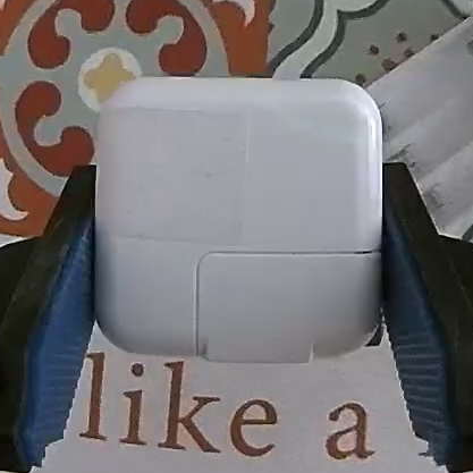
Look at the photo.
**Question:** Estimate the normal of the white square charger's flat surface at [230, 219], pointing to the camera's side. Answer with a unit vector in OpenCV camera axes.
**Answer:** x=-0.02, y=0.10, z=-1.00

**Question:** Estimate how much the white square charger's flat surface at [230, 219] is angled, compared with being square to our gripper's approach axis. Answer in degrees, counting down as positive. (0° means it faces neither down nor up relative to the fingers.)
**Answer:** -29

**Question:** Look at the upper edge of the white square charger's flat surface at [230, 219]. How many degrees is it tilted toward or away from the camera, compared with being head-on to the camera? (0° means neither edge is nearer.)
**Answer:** 4° toward.

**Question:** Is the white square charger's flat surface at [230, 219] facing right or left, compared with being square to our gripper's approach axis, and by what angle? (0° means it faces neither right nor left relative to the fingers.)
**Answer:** 2° left.

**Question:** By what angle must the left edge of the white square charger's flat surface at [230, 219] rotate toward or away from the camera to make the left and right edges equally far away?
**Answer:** Turn it 1° toward the camera.

